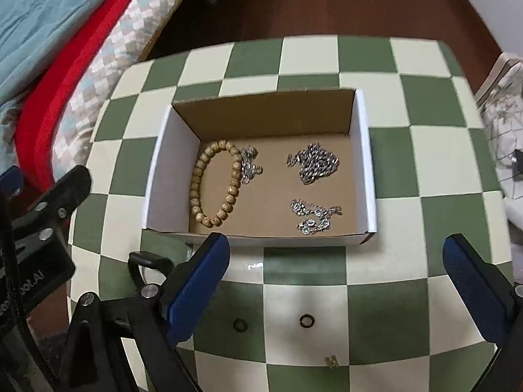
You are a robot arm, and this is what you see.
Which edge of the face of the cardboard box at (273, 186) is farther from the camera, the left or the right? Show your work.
Normal (right, down, forward): x=-0.25, y=-0.27, z=-0.93
Result: left
